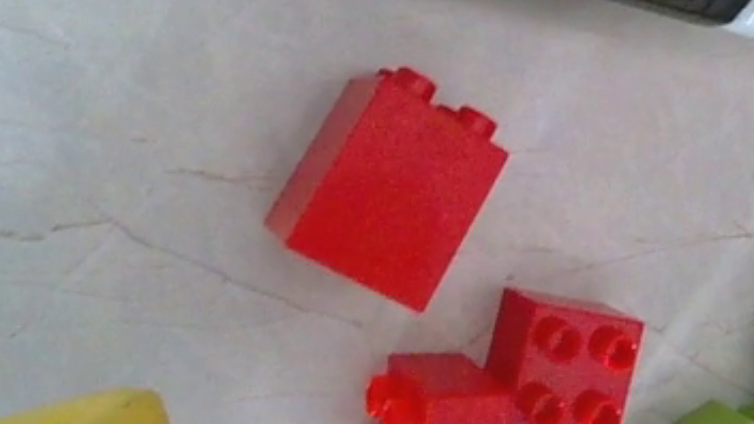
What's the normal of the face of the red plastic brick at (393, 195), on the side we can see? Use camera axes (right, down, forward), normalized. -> x=0.24, y=0.13, z=-0.96
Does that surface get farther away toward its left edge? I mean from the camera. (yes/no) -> No.
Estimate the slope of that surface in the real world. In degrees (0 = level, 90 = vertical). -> 1 deg.
